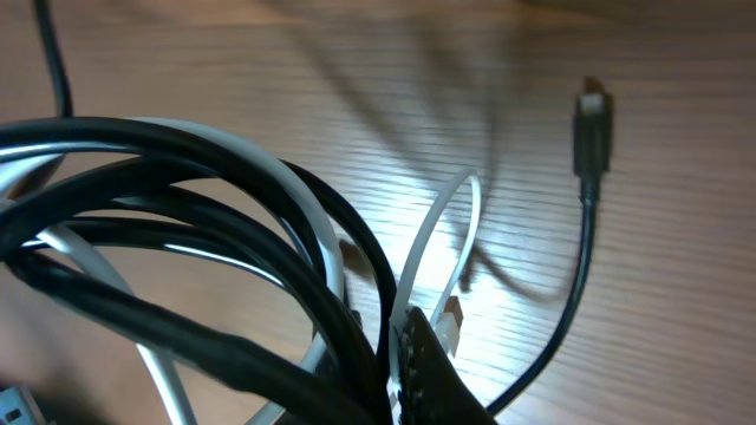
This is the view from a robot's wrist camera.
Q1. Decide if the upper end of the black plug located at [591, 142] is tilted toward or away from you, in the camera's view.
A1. toward me

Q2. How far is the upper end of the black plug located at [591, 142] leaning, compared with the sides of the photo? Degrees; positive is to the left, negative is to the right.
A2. -2

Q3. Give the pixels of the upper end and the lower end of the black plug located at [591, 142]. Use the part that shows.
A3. [593, 77] and [590, 203]

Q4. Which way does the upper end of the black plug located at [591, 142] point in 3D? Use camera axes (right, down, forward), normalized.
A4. [-0.17, -0.92, -0.36]

